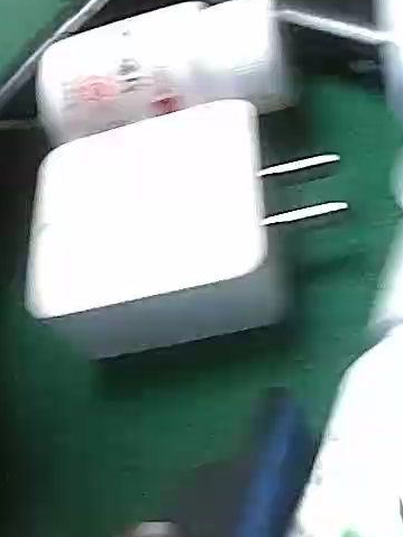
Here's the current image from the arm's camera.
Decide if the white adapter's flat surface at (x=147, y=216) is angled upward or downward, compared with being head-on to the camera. Up
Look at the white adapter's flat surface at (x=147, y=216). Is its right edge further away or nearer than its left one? Nearer
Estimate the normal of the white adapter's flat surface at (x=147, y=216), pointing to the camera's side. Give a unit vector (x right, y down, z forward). [-0.37, -0.43, -0.83]
